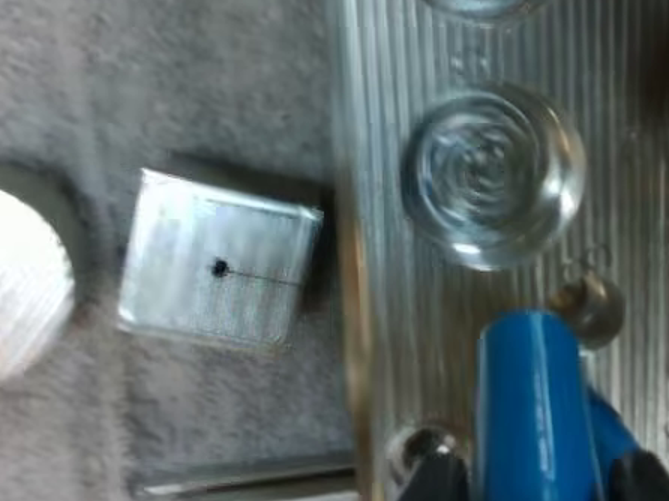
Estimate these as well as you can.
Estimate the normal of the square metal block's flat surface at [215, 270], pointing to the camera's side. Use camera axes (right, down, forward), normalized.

x=0.04, y=0.22, z=-0.97

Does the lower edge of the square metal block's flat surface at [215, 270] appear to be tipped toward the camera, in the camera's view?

no

